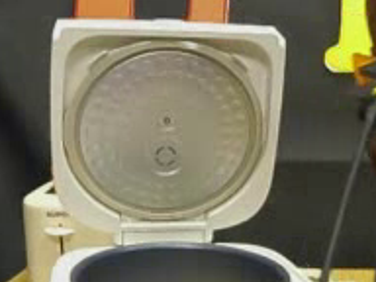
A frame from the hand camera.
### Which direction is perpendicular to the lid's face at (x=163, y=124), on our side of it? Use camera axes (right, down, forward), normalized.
[0.20, 0.25, -0.95]

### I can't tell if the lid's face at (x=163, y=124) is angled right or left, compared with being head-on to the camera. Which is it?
Right

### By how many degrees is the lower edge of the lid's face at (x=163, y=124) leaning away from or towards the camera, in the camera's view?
13 degrees away from the camera

